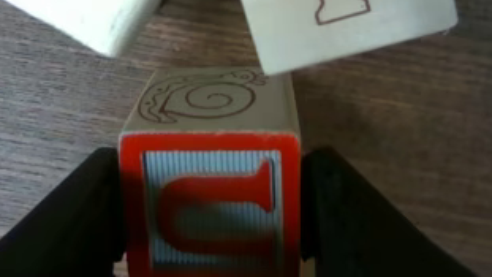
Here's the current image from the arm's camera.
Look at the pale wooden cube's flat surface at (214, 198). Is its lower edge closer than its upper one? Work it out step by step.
Normal (right, down, forward): [-0.05, 0.42, -0.91]
Result: No

